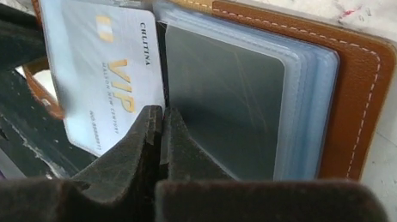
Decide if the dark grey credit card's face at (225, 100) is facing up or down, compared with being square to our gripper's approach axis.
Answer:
Up.
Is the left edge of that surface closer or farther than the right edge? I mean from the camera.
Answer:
Farther.
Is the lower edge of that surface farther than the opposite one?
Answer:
Yes.
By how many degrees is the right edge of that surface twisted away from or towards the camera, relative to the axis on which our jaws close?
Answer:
38° towards the camera.
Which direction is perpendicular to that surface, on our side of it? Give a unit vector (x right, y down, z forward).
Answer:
x=-0.59, y=0.46, z=-0.67
